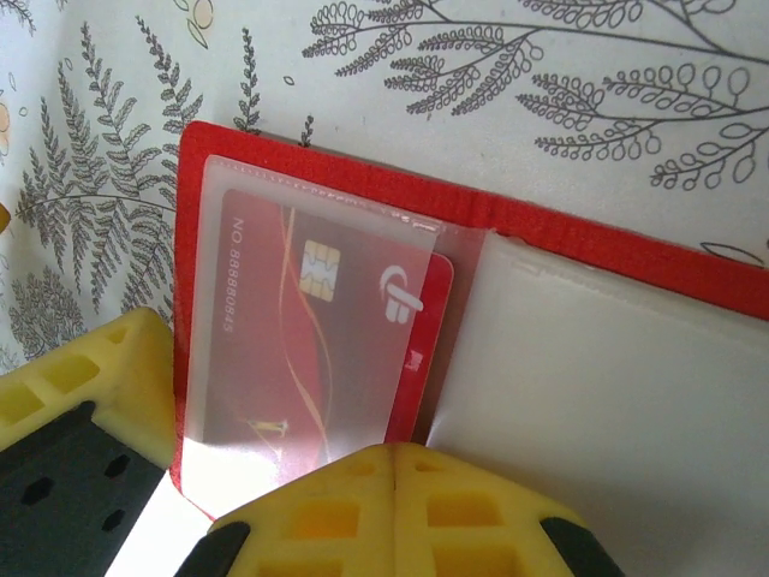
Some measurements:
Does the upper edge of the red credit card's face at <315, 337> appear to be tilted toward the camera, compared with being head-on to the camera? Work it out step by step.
Normal (right, down, forward): (-0.49, 0.21, -0.85)
Result: yes
